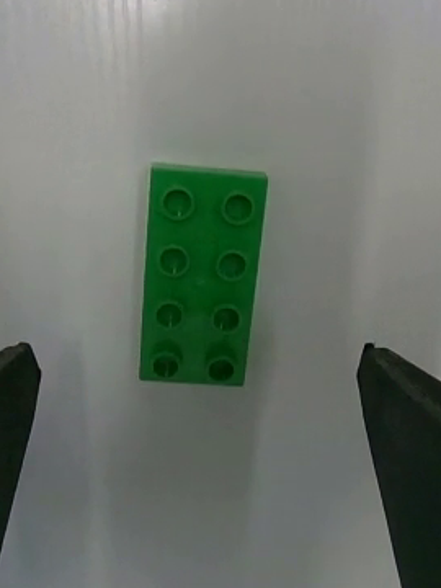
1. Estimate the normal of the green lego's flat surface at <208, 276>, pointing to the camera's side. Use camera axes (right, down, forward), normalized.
(0.04, 0.35, -0.93)
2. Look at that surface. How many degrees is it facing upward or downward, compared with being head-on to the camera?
19 degrees down.
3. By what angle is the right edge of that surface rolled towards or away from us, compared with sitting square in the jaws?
2 degrees away.
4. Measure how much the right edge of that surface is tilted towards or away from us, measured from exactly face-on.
1 degree away.
